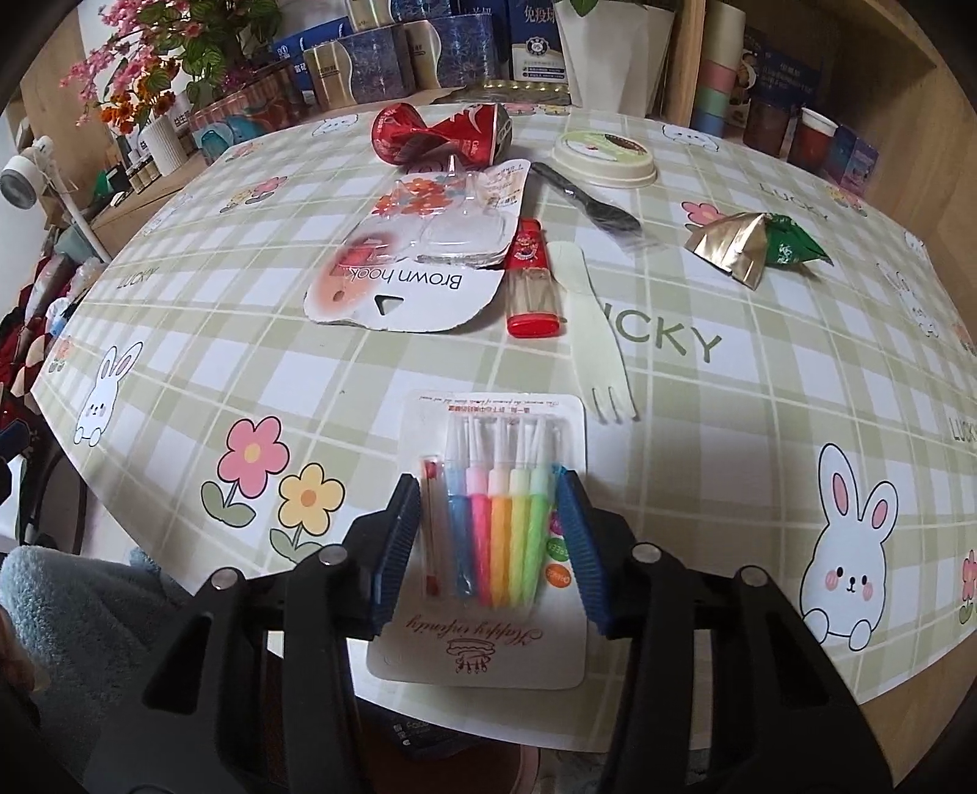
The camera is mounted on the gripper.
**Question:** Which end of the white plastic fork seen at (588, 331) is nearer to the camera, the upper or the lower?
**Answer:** lower

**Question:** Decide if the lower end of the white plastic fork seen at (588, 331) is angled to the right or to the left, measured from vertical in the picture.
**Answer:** right

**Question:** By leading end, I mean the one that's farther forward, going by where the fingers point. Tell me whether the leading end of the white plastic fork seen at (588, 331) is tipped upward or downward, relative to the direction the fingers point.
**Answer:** up

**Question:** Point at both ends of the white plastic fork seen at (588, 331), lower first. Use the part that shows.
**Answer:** (613, 424) and (559, 239)

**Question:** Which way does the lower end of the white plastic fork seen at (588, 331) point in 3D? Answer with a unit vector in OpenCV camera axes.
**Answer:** [0.07, 0.86, -0.51]

